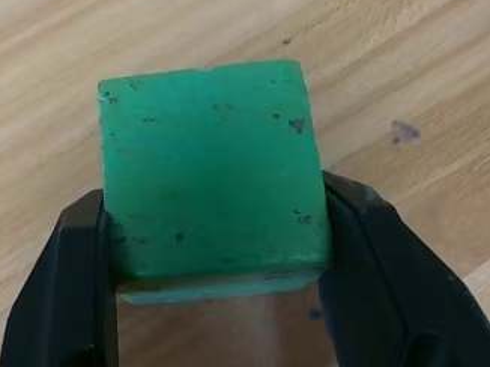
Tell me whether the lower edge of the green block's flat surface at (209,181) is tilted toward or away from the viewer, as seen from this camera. toward the viewer
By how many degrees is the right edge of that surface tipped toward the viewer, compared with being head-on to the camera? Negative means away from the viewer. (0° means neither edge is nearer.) -1
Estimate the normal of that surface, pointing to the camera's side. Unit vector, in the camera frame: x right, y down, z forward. [0.08, -0.28, -0.96]
